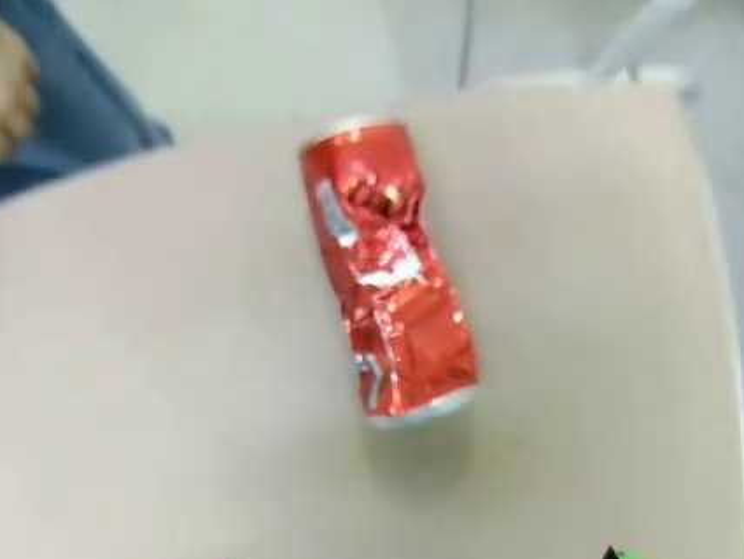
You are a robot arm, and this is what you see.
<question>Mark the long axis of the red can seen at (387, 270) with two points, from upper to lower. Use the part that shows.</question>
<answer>(344, 126) and (429, 415)</answer>
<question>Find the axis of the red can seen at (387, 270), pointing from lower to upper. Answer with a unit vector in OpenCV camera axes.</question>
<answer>x=-0.28, y=-0.96, z=0.09</answer>
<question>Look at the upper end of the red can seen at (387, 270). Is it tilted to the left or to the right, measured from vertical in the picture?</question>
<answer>Left.</answer>
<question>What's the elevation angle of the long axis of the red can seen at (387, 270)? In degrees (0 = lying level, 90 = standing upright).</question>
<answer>1°.</answer>
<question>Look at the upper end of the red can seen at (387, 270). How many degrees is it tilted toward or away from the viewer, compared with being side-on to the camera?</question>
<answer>Away by 6°.</answer>
